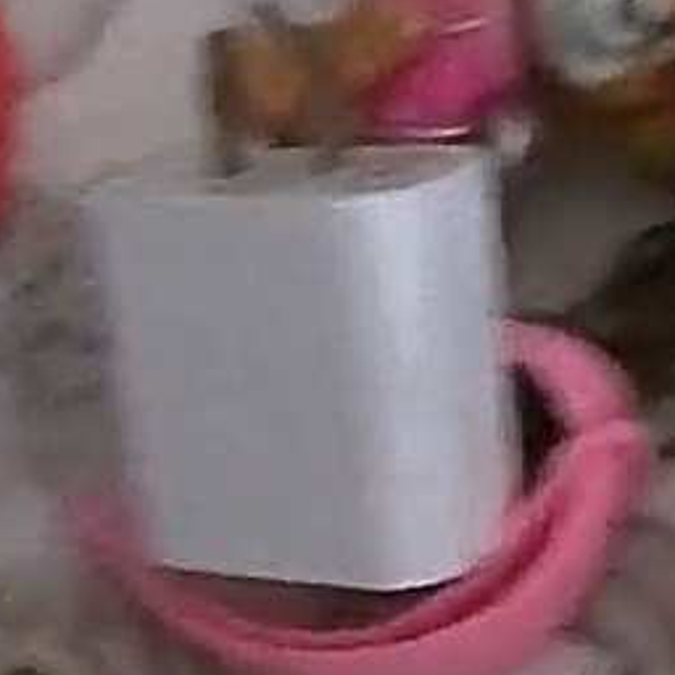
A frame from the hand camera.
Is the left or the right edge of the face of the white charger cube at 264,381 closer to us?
The right edge

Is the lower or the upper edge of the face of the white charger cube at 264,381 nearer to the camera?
The upper edge

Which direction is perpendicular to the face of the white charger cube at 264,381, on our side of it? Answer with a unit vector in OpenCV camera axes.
[-0.44, 0.26, -0.86]

